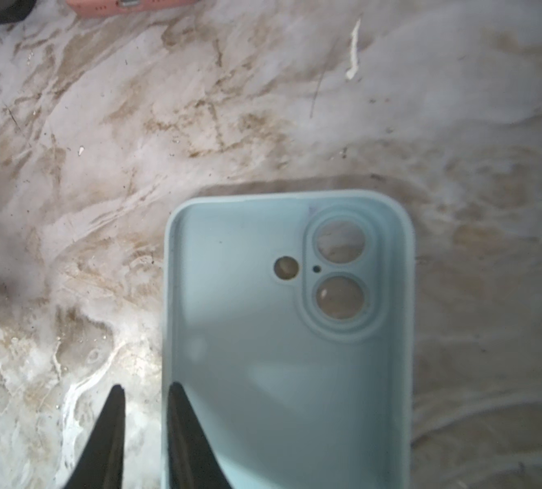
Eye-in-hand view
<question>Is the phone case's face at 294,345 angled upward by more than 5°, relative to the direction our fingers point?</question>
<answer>yes</answer>
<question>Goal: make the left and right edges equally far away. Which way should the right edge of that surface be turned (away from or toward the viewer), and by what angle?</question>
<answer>turn it 6° toward the viewer</answer>
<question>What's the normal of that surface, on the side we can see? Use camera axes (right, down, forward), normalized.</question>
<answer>[0.05, -0.01, -1.00]</answer>
